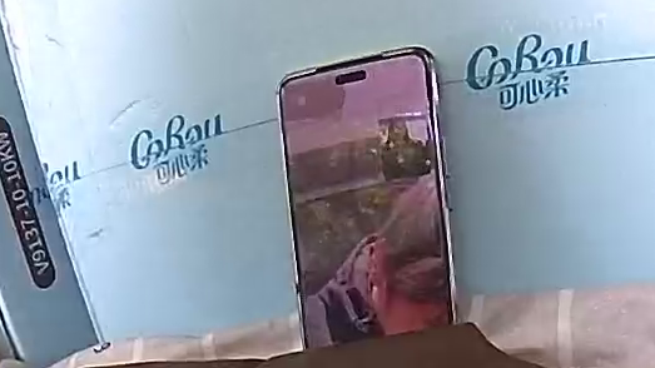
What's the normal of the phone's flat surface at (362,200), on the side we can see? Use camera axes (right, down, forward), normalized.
[-0.47, -0.07, -0.88]

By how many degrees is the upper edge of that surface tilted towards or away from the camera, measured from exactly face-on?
3° away from the camera

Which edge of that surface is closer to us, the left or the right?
The right edge

